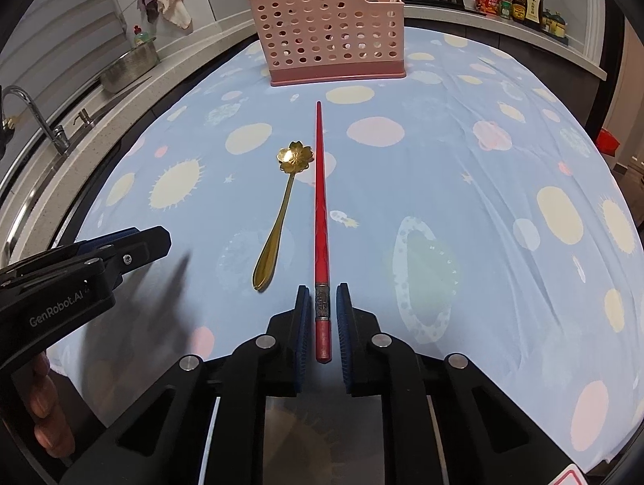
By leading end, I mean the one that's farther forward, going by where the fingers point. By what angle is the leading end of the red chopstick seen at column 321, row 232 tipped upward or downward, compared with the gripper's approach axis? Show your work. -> Ends: upper column 318, row 101; lower column 323, row 363
Axis, lower to upper (right, down, forward): [-0.02, -0.84, 0.54]
Fingers: [0.00, -0.30, 0.96]
Result: upward by 40 deg
